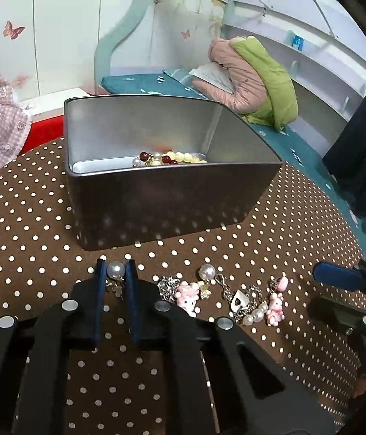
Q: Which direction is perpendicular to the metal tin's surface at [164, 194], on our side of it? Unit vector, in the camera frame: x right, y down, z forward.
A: [0.37, 0.80, -0.48]
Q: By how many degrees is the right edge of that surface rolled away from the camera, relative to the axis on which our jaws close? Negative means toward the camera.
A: 11
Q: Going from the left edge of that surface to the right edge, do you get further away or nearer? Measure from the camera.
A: further away
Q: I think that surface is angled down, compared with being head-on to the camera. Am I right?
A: yes
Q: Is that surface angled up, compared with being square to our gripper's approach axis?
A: no
